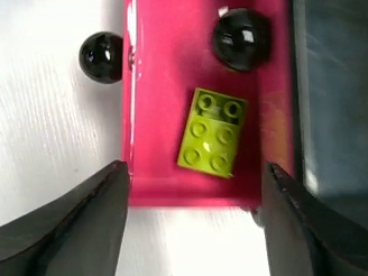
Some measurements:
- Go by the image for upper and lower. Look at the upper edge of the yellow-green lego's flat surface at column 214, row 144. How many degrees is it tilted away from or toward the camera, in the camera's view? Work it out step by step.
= Normal (right, down, forward): x=-0.04, y=-0.03, z=-1.00
Result: 1 deg away from the camera.
